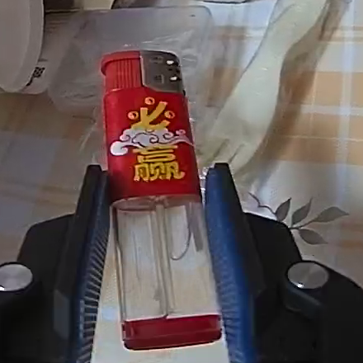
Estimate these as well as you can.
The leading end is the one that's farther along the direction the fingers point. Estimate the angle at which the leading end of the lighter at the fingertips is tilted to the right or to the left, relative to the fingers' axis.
To the left by 7 deg
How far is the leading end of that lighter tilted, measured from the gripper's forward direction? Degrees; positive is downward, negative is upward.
-35
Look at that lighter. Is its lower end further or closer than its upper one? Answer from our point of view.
Closer
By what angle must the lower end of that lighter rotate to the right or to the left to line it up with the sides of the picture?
Turn it to the left by 6 deg
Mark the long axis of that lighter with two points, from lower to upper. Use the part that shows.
(174, 347) and (140, 50)
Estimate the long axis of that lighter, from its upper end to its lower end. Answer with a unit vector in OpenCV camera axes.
[0.13, 0.89, -0.43]
